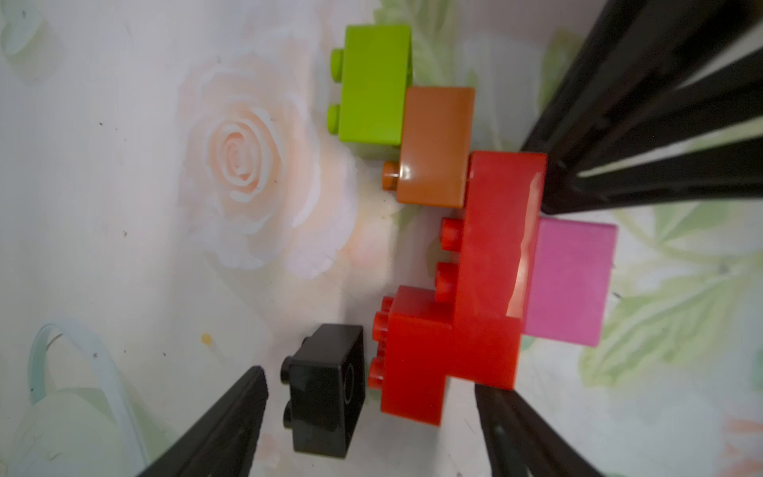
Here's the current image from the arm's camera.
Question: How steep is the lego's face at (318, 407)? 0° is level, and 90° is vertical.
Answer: 2 deg

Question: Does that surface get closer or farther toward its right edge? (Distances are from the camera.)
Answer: closer

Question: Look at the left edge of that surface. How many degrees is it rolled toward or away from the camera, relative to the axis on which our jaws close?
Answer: 10 deg away

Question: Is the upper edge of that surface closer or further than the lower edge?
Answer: closer

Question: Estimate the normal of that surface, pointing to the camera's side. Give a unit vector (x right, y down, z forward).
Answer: x=-0.15, y=0.13, z=-0.98

